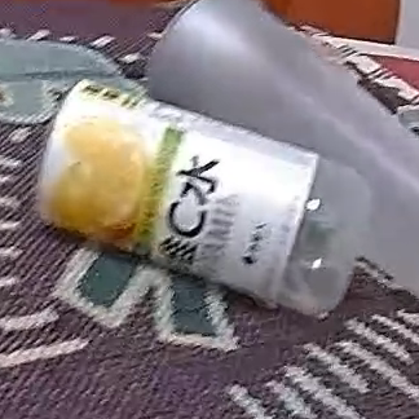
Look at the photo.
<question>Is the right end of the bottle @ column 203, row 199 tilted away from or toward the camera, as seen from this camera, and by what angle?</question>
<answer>toward by 2°</answer>
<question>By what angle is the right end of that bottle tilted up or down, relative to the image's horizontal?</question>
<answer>down by 23°</answer>
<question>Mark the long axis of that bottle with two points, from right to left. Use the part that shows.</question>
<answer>column 356, row 266 and column 48, row 135</answer>
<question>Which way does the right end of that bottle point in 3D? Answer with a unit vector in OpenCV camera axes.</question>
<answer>x=0.92, y=0.38, z=-0.03</answer>
